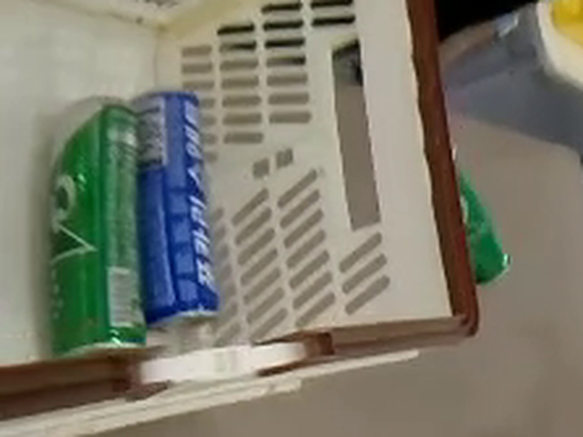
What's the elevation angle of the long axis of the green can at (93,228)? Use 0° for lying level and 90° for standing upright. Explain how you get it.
Ends: lower (95,353); upper (100,103)
Axis, upper to lower (right, down, forward): (0.06, 0.94, -0.32)
Up: (0.79, -0.24, -0.57)
Result: 0 deg
